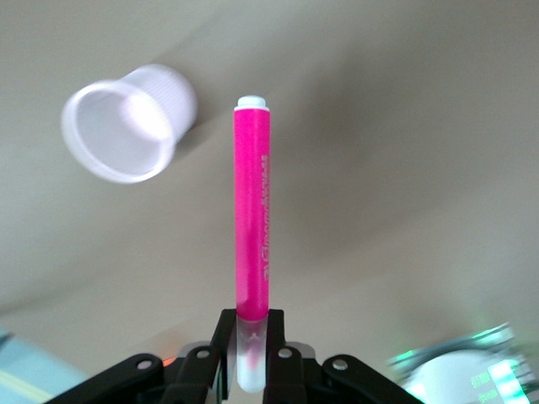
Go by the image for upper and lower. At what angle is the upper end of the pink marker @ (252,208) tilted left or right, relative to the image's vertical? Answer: 0°
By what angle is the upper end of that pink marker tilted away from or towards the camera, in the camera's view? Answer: Towards by 15°
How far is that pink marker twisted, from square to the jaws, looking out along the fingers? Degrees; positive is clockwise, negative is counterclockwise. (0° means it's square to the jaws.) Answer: 2
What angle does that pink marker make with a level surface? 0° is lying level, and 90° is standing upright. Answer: 21°
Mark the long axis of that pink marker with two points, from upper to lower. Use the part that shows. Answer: (253,96) and (251,321)
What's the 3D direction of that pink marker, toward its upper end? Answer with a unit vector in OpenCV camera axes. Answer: [0.02, -0.98, -0.21]
